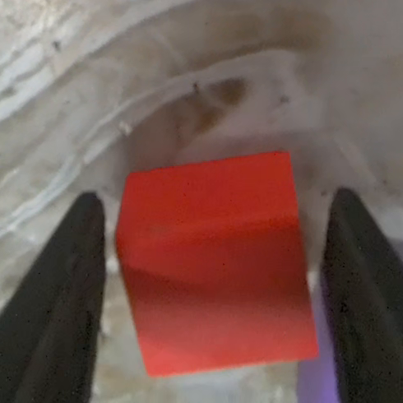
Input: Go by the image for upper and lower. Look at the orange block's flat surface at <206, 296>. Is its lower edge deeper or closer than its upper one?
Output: deeper
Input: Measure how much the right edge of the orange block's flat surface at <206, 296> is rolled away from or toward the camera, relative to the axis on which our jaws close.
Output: 0°
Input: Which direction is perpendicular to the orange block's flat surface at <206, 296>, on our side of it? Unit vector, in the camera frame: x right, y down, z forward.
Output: x=-0.01, y=0.66, z=-0.75
